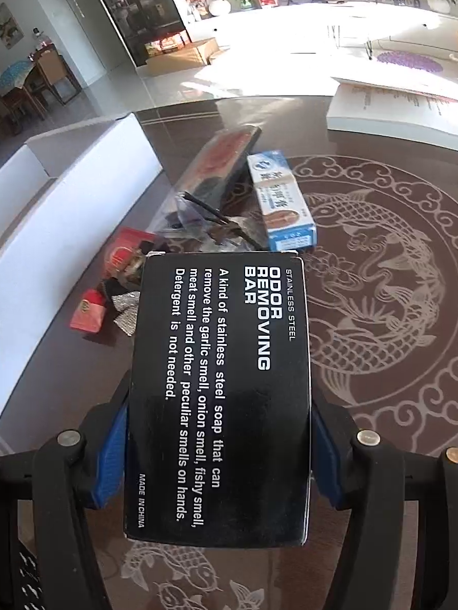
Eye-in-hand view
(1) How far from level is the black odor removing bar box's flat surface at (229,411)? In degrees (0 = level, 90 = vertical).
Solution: 17°
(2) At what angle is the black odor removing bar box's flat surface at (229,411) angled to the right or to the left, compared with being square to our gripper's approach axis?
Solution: 4° to the left
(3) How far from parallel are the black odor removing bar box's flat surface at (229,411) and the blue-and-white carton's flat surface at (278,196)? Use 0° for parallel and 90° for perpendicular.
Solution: 18°
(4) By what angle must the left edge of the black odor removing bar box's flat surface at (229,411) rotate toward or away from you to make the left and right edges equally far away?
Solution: turn it 1° toward me
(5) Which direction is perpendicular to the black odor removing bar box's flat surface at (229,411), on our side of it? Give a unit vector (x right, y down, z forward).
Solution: x=-0.02, y=-0.36, z=-0.93
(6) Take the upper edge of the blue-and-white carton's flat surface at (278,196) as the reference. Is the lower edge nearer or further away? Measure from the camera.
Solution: nearer
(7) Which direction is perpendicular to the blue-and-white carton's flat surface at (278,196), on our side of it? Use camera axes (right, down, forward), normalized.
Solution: x=-0.23, y=-0.54, z=-0.81
